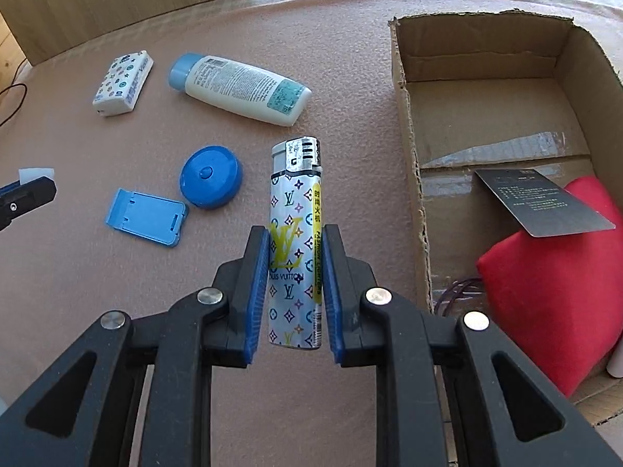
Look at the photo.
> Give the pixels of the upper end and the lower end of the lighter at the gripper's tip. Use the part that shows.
(297,136) and (293,349)
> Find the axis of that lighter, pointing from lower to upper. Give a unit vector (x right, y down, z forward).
(0.01, -1.00, 0.08)
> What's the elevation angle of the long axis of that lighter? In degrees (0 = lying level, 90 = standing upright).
11°
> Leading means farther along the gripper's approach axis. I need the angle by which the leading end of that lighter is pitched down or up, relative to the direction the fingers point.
56° up
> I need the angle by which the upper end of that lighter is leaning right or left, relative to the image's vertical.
1° right
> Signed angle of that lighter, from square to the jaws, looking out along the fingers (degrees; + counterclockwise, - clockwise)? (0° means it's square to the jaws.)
-1
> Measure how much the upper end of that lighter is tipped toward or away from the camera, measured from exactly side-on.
3° away from the camera
